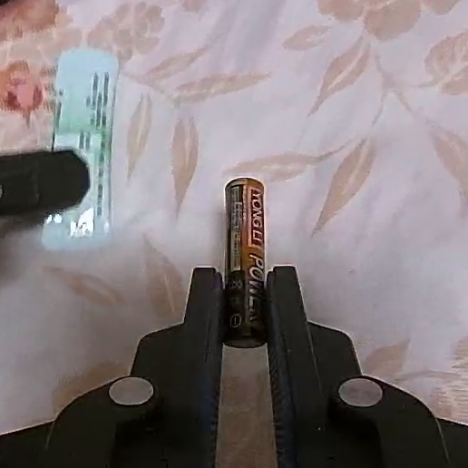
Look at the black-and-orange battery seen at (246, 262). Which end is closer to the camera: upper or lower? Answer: Lower.
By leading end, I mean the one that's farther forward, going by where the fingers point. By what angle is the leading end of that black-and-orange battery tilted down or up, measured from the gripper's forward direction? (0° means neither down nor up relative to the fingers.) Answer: Up by 31 degrees.
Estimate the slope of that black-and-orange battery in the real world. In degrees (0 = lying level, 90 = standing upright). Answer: 2 degrees.
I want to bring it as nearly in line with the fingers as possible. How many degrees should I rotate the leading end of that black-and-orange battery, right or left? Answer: Turn it left by 1 degree.
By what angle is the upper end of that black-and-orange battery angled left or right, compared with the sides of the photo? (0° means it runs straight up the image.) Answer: 0 degrees.
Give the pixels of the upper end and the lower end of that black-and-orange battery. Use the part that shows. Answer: (246, 178) and (247, 346)
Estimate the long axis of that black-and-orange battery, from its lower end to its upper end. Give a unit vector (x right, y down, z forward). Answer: (0.01, -0.83, 0.56)
